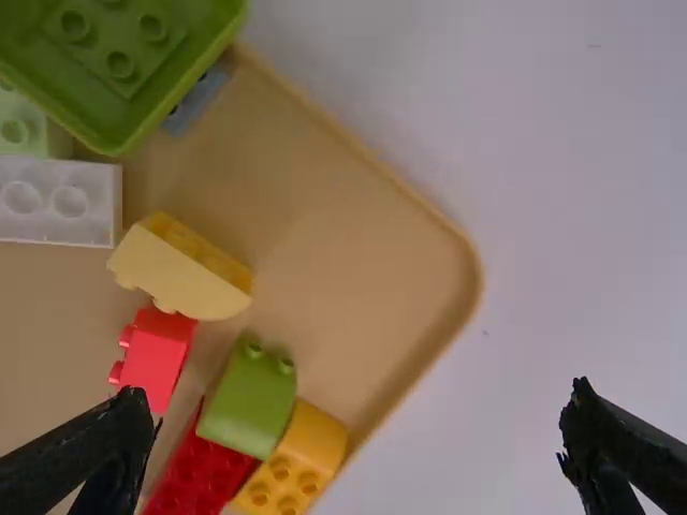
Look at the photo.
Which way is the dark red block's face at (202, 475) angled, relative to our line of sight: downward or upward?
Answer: Down.
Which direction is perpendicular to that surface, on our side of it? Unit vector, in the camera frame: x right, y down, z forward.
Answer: x=0.07, y=0.19, z=-0.98
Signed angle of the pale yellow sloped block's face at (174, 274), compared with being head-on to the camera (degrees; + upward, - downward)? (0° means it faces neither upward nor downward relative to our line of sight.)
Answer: -15
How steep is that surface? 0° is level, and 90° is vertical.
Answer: 2°.
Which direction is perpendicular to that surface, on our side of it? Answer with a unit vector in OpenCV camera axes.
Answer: x=0.12, y=0.22, z=-0.97
